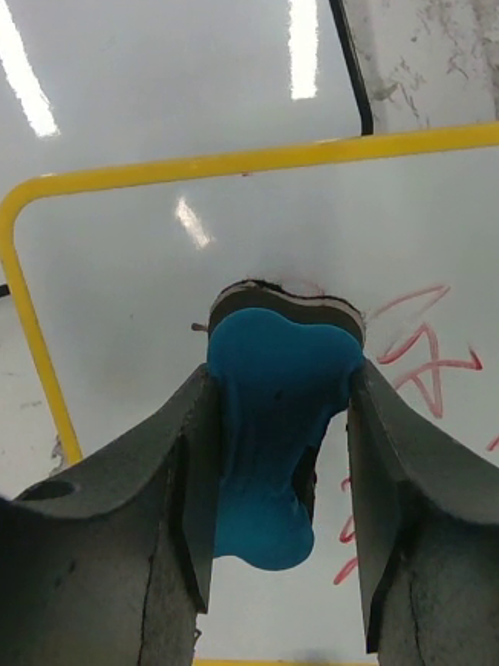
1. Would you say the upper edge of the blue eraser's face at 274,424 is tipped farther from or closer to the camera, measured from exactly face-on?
closer
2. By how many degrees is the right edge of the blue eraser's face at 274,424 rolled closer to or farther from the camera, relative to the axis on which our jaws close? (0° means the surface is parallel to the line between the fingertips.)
farther by 2 deg
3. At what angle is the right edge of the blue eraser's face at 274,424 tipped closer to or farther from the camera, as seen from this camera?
0 deg
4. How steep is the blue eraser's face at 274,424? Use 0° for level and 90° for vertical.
28 deg
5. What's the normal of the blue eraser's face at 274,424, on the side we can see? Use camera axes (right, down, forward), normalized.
(-0.04, 0.32, -0.95)
